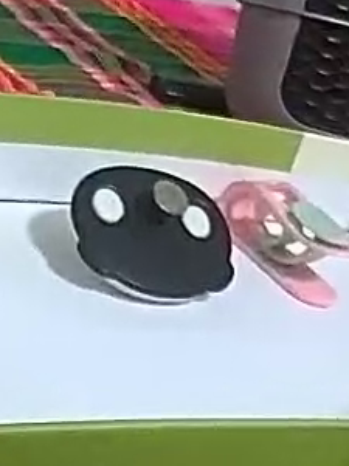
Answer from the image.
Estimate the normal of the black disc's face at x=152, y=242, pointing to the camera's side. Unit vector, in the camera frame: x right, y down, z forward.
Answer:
[0.47, -0.52, -0.72]
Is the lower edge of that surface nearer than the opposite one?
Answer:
yep
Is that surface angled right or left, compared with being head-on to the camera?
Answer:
right
